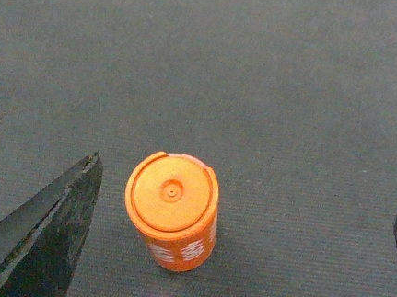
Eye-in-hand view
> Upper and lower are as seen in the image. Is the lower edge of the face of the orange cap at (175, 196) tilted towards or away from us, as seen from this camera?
towards
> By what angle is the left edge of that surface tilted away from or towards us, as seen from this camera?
4° away
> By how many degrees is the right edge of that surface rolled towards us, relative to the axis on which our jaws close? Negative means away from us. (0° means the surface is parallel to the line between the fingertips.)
0
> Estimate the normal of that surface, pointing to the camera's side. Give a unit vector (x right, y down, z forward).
[-0.01, -0.47, -0.88]
